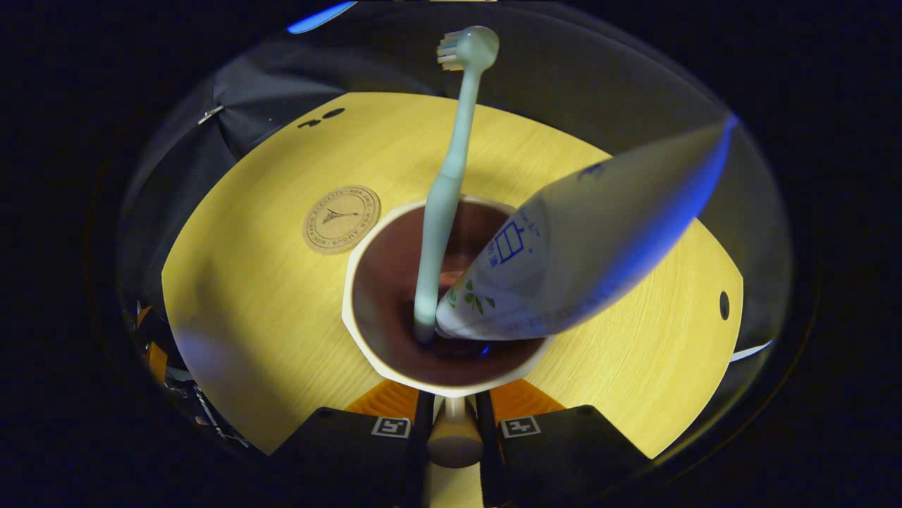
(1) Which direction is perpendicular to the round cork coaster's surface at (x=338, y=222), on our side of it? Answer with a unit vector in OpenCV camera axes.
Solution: x=-0.05, y=-0.40, z=-0.91
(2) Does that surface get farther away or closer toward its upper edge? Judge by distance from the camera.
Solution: farther away
